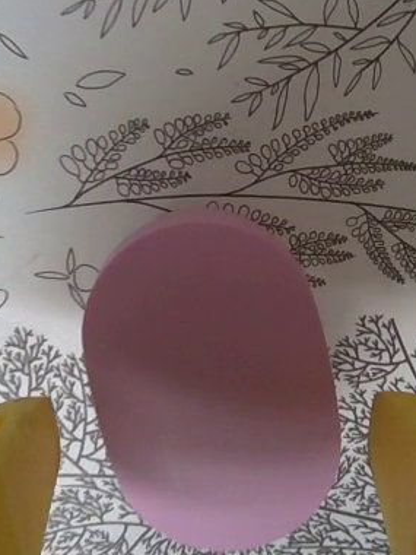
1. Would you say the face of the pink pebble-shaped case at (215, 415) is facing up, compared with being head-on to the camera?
No.
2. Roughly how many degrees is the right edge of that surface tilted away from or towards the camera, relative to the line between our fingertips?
Towards the camera by 2°.
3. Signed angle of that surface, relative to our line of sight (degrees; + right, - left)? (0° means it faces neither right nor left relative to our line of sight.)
-1
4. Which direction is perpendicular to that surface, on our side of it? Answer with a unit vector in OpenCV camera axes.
(-0.02, 0.30, -0.95)
